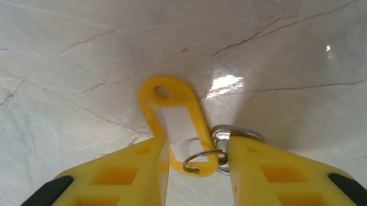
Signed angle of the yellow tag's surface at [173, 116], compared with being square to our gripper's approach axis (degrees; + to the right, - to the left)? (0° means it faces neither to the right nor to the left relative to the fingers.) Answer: -10
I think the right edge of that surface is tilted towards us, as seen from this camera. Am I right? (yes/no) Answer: Yes.
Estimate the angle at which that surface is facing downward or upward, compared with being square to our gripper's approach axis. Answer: Downward by 5°.
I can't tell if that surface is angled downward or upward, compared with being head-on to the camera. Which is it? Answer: Downward.
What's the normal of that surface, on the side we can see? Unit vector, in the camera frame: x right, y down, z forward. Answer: x=-0.21, y=0.66, z=-0.72
